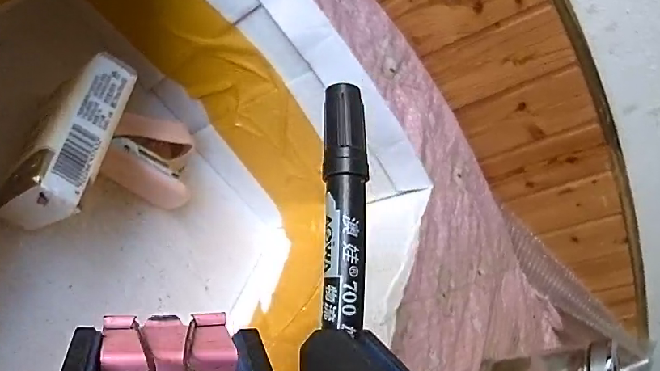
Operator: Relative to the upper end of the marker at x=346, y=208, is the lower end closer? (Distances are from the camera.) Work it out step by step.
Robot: Ends: lower x=343, y=333; upper x=341, y=83
Axis, upper to lower (right, down, forward): (0.01, 0.97, -0.26)
Result: Yes
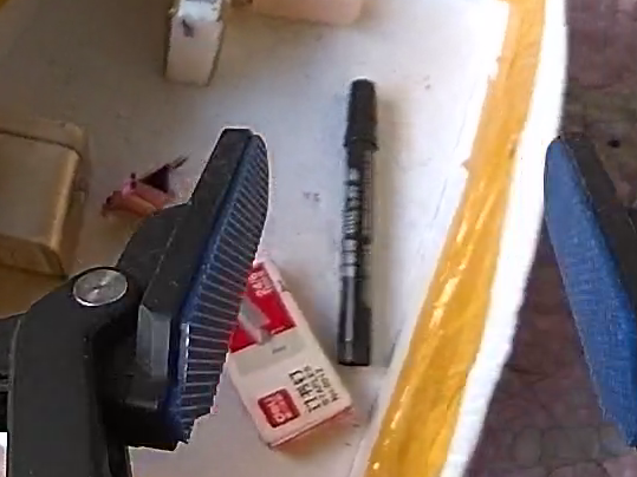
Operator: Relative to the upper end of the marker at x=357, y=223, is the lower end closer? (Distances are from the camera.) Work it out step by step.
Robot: Ends: lower x=352, y=365; upper x=363, y=79
Axis, upper to lower (right, down, forward): (-0.06, 0.95, -0.31)
Result: Yes
